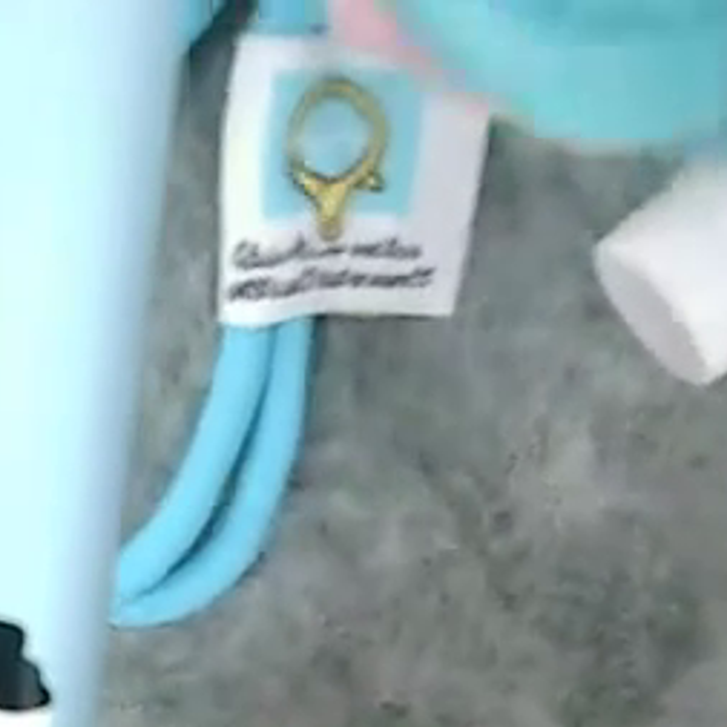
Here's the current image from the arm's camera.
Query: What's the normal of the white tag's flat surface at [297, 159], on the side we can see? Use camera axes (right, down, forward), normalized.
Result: (0.33, 0.11, -0.94)
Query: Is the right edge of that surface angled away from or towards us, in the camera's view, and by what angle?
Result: away from us by 16°
